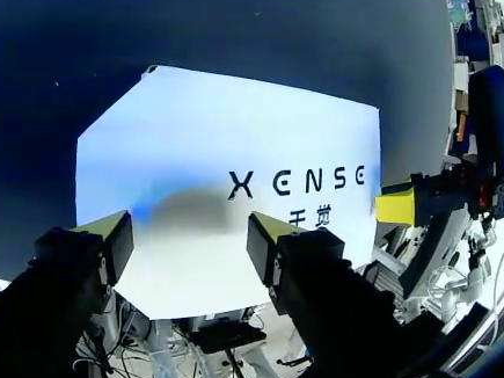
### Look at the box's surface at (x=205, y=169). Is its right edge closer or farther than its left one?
farther

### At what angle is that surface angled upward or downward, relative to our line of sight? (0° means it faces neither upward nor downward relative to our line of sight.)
6 deg downward

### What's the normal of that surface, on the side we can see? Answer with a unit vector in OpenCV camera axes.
[0.43, 0.17, -0.89]

